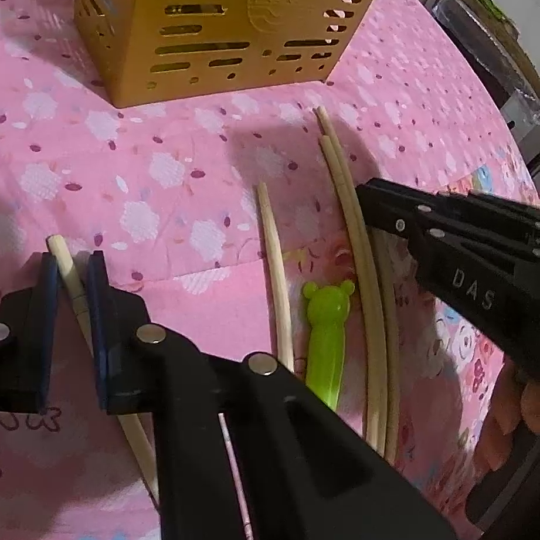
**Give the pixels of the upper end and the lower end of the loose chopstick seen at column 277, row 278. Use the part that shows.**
column 259, row 183 and column 285, row 374

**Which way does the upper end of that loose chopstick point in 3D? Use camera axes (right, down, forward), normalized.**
x=-0.18, y=-0.96, z=0.20

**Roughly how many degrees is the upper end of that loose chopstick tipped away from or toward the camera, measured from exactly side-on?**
11 deg away

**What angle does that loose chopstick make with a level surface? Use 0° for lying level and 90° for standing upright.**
0 deg

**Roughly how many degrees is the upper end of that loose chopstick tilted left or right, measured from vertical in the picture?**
8 deg left

